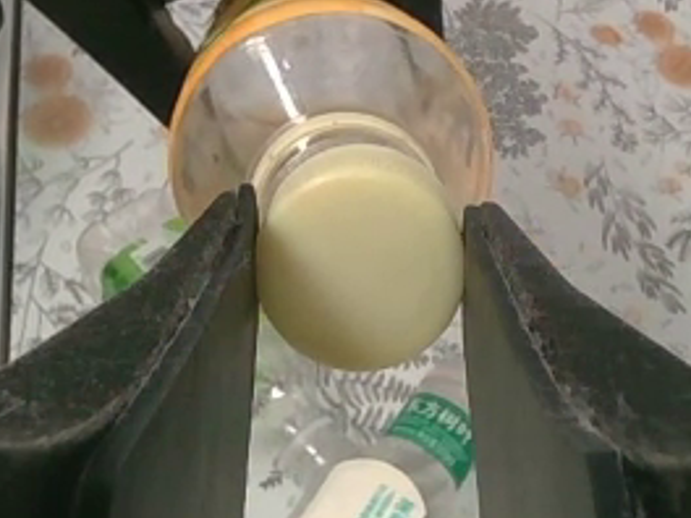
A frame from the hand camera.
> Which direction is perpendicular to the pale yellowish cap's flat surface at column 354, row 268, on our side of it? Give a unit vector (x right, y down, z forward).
[-0.01, 0.39, -0.92]
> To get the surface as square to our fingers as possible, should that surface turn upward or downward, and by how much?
Turn it 36 degrees down.
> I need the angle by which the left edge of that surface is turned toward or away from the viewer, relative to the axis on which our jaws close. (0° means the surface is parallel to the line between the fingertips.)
1 degree toward.
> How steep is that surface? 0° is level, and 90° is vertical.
57 degrees.
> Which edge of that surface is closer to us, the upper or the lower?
Upper.
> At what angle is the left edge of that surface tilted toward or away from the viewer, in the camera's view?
0 degrees.
